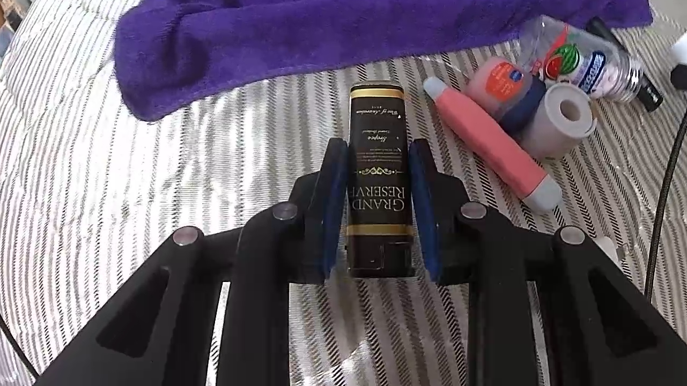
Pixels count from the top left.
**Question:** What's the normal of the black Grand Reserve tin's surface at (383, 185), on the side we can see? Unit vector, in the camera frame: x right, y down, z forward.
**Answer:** (-0.07, -0.21, -0.97)

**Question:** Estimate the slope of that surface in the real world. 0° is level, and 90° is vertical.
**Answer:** 4°

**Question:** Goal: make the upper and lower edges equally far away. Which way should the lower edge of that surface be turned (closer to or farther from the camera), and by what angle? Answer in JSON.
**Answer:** {"turn": "farther", "degrees": 14}

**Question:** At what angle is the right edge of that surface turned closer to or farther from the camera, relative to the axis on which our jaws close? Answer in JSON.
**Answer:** {"direction": "none", "degrees": 0}

